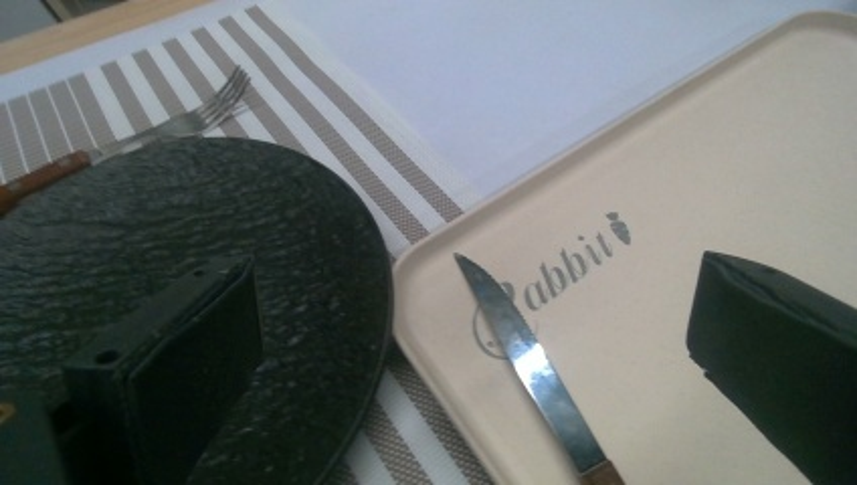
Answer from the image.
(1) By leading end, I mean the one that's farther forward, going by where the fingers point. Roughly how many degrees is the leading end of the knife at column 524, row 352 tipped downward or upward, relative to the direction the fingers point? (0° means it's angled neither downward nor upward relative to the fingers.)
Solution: 38° upward
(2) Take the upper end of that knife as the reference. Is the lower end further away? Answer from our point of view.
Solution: no
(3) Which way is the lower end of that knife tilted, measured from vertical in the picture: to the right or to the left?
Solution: to the right
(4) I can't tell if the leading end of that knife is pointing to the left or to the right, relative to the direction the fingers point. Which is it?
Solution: to the left
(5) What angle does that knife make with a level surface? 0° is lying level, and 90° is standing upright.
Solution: 1°
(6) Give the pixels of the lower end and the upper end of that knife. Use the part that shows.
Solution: column 593, row 468 and column 464, row 253
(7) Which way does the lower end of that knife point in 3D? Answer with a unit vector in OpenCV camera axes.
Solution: (0.42, 0.74, -0.52)
